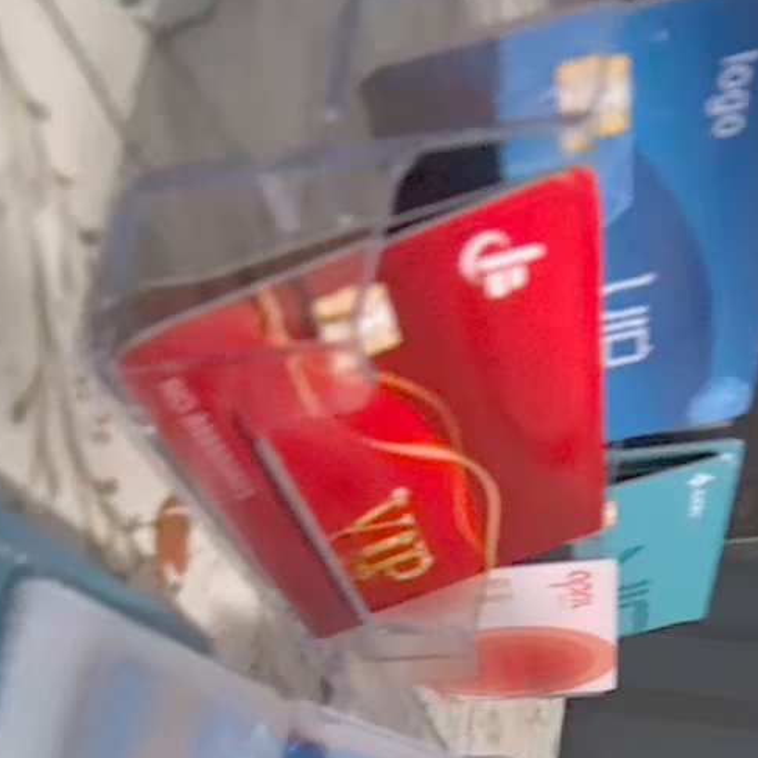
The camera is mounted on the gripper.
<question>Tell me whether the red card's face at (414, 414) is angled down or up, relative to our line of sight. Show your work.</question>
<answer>Normal (right, down, forward): (0.29, 0.78, -0.55)
Result: down</answer>
